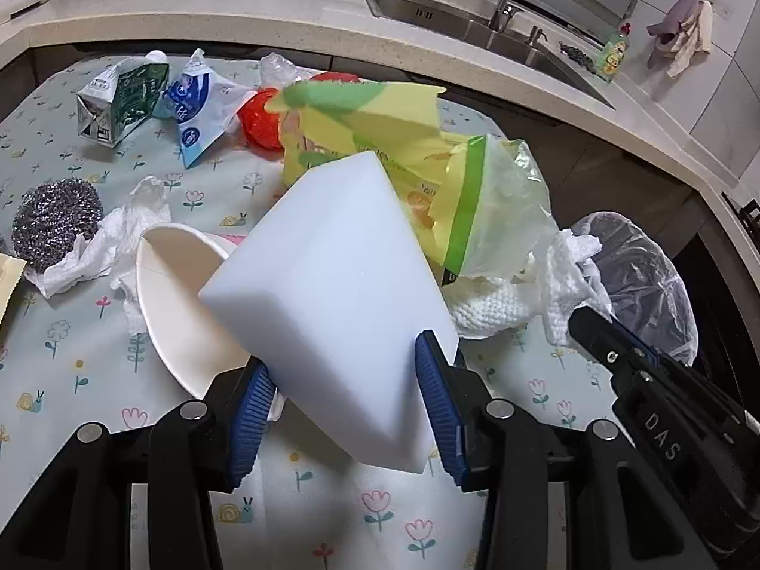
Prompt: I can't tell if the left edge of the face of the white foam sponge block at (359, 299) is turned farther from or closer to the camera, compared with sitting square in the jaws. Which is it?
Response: closer to the camera

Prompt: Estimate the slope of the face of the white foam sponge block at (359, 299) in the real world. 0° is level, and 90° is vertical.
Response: 45°

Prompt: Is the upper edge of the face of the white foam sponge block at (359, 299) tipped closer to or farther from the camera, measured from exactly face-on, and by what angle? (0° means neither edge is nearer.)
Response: farther from the camera by 5°

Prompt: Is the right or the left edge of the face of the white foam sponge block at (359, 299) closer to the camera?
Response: the left edge

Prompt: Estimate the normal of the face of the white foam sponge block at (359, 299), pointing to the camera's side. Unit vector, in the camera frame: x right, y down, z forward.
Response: [0.82, -0.08, -0.57]

